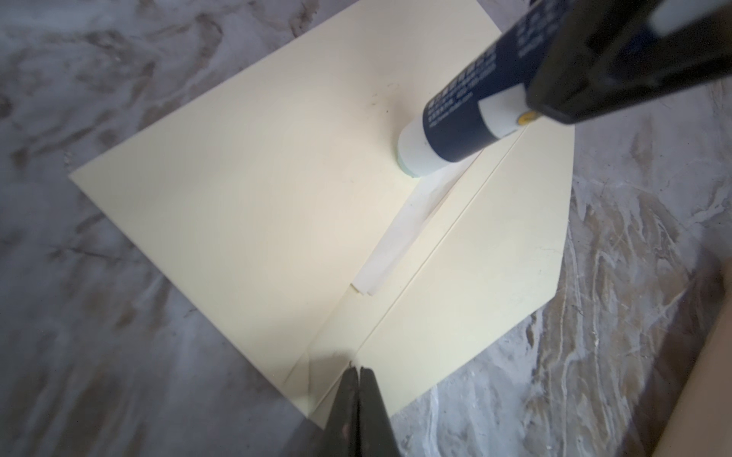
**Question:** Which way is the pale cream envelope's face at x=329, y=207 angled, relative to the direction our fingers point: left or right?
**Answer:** Right

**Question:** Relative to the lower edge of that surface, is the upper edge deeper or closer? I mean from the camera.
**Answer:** Deeper

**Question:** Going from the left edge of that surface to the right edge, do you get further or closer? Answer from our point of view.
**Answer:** Further

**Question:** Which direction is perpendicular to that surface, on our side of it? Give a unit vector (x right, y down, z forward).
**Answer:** x=0.32, y=-0.22, z=-0.92

